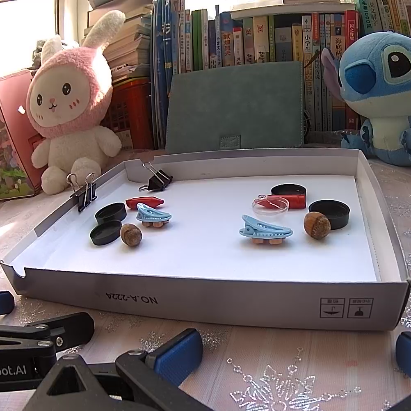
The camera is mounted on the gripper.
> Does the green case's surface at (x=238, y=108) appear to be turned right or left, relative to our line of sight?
left
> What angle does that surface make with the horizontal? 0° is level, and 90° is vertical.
60°
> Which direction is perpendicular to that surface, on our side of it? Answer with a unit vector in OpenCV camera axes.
[-0.34, -0.05, -0.94]
